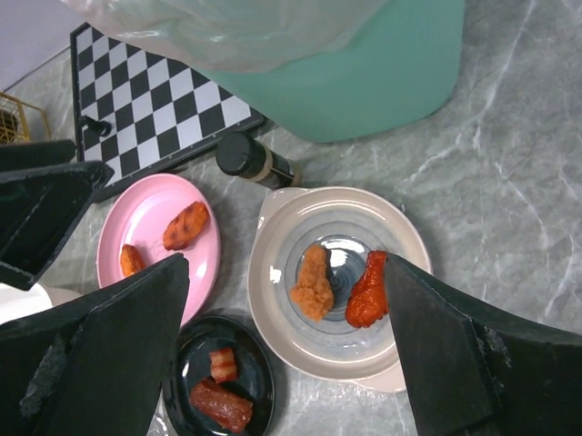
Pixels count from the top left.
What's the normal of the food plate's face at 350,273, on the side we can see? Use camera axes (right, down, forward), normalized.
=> x=-0.43, y=-0.13, z=-0.90
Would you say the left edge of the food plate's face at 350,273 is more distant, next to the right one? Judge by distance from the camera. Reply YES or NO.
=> YES
